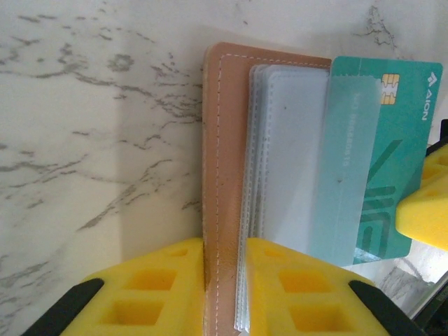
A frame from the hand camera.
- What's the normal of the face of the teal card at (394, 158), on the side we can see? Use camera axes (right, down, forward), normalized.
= (0.35, 0.27, -0.90)
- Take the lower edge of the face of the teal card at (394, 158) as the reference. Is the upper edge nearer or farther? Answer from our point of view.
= nearer
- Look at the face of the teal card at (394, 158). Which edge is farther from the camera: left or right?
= the right edge
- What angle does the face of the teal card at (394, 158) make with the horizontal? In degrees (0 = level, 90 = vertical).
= 15 degrees
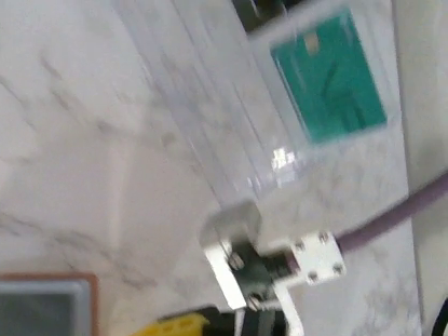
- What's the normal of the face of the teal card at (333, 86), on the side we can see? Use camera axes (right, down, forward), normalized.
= (-0.48, 0.44, -0.76)
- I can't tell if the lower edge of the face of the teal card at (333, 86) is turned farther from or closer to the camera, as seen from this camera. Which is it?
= farther from the camera
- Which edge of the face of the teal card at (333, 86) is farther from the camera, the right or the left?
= the left edge
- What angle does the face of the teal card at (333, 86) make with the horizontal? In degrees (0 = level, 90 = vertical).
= 88 degrees
